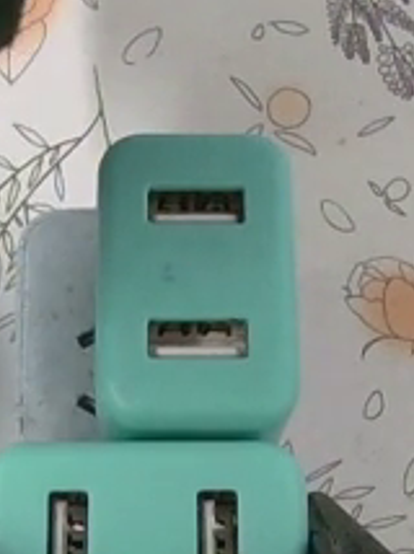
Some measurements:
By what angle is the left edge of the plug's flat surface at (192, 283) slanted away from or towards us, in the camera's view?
3 degrees towards
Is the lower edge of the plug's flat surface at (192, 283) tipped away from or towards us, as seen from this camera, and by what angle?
20 degrees towards
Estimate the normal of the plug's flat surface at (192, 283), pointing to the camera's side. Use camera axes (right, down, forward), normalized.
[0.07, -0.34, -0.94]
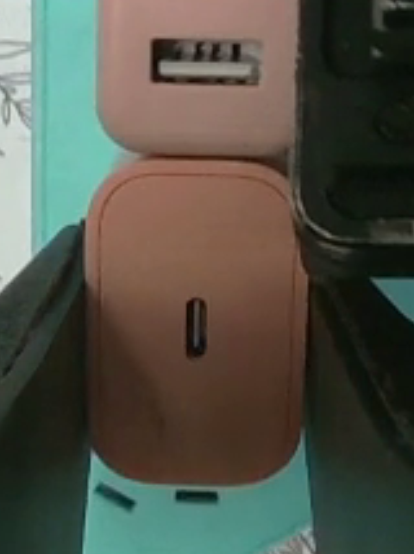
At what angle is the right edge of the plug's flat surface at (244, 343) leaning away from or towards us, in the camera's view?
7 degrees away
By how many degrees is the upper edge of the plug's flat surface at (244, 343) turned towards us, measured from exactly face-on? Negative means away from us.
16
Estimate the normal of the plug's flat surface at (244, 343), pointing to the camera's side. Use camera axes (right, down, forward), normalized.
[0.08, 0.21, -0.97]
